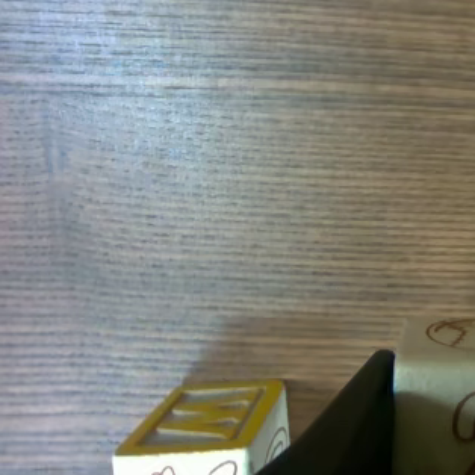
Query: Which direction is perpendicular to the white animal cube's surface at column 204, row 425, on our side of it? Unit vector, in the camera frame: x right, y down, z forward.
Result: x=-0.08, y=-0.98, z=-0.20
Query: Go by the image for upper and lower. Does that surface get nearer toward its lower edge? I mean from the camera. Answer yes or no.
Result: yes
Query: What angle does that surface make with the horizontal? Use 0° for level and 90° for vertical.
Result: 89°
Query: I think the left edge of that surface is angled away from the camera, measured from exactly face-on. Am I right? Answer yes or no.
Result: yes
